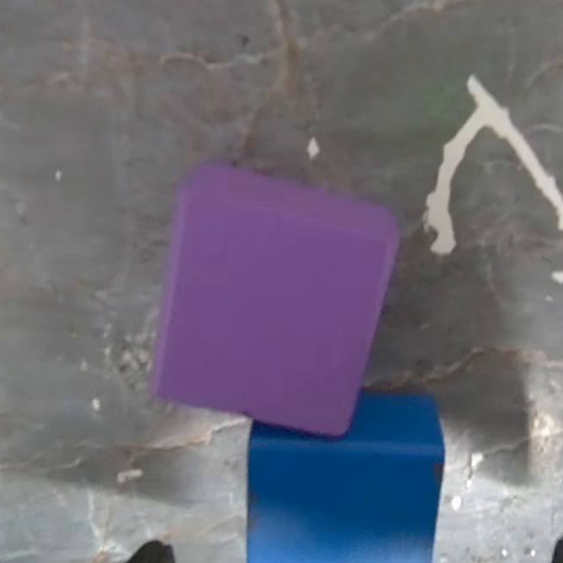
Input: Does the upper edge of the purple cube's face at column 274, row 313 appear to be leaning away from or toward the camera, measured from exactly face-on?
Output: toward
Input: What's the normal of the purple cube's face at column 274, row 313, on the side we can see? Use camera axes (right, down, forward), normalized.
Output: [-0.10, 0.39, -0.91]
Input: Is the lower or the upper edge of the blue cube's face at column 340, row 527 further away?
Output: lower
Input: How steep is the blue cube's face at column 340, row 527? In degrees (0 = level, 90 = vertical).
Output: 1 deg
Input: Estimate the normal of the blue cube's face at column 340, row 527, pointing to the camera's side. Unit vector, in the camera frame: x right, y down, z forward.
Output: [-0.11, 0.37, -0.92]
